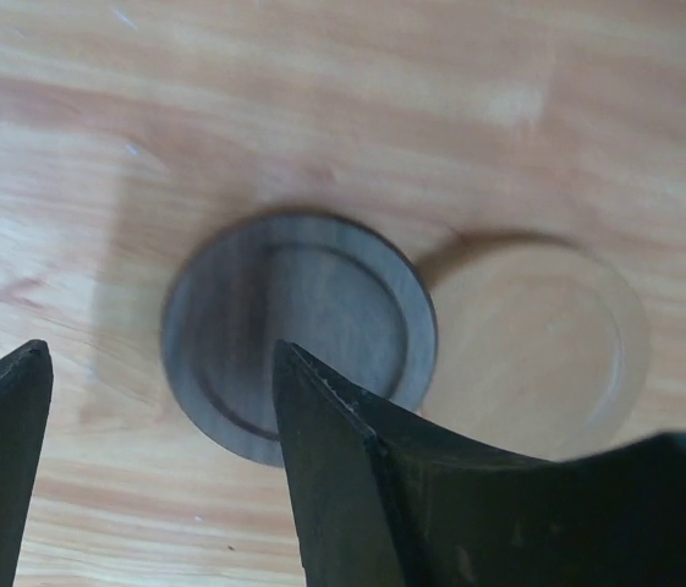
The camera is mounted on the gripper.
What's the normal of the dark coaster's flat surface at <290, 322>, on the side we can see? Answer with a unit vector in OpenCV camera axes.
[0.29, 0.23, -0.93]

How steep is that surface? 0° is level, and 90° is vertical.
3 degrees

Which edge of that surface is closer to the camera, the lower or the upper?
The upper edge

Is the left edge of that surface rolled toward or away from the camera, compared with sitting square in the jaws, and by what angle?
Away from the camera by 1 degree

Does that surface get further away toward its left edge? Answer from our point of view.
Nope

